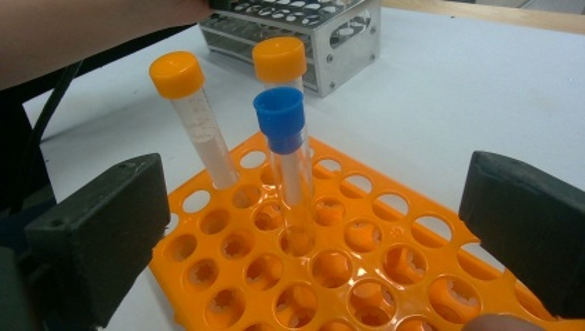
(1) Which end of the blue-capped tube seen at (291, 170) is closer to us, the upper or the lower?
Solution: The upper end.
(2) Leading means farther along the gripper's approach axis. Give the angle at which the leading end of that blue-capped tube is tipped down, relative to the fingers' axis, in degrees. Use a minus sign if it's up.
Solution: 62
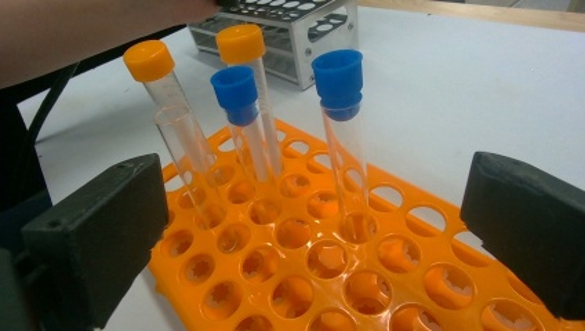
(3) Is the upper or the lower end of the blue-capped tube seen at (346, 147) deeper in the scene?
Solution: The lower end.
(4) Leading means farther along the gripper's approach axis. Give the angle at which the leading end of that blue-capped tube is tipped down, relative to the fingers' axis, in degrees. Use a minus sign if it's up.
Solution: 65
